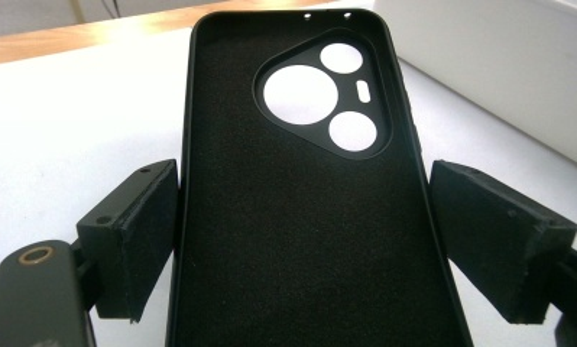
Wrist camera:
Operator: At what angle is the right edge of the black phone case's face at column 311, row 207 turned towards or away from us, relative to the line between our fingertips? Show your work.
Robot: Normal (right, down, forward): [0.04, -0.44, -0.90]
Line between the fingertips: [1.00, 0.00, 0.06]
Result: towards by 1°
